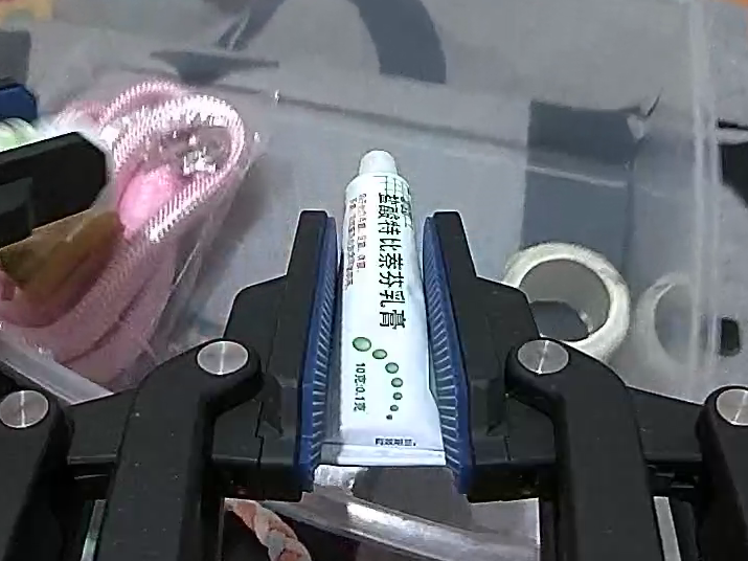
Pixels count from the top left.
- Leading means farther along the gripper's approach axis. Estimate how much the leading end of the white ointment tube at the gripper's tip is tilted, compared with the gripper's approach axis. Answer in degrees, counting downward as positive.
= -13
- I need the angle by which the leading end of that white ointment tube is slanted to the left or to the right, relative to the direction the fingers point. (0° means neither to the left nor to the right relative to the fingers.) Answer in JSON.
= {"direction": "none", "degrees": 0}
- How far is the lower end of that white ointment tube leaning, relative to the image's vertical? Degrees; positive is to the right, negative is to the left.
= 2
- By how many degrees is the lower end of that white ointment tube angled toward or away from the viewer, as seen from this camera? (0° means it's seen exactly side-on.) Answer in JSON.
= {"direction": "toward", "degrees": 44}
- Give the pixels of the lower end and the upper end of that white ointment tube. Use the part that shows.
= (385,467) and (376,152)
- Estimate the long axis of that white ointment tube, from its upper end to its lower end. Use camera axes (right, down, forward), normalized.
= (0.01, 0.72, -0.69)
